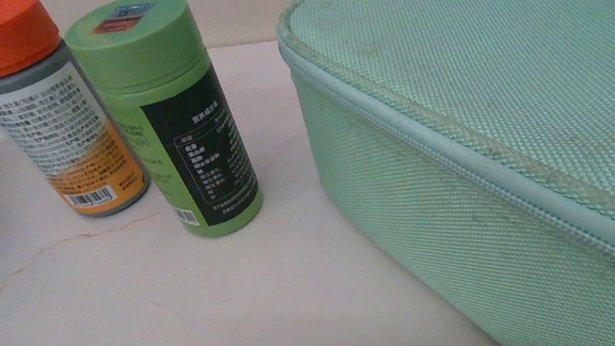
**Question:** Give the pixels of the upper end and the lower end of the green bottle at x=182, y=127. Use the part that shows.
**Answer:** x=117, y=1 and x=235, y=230

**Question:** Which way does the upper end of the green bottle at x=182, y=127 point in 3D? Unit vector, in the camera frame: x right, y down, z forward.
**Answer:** [-0.20, -0.75, -0.63]

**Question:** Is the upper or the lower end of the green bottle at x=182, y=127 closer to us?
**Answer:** Upper.

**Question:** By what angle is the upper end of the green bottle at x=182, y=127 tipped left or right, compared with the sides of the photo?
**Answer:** Left by 27°.

